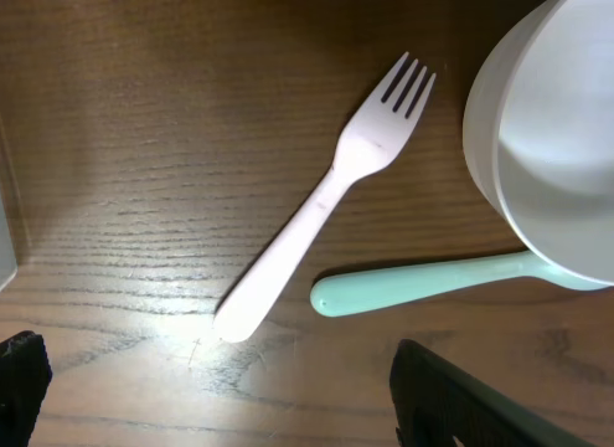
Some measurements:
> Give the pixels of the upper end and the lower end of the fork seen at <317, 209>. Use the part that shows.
<424, 63> and <221, 338>
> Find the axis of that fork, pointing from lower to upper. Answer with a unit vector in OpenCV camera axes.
(0.57, -0.79, -0.23)
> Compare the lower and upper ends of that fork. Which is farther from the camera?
Lower.
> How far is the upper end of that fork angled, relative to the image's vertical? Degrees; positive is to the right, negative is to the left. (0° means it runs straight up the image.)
37
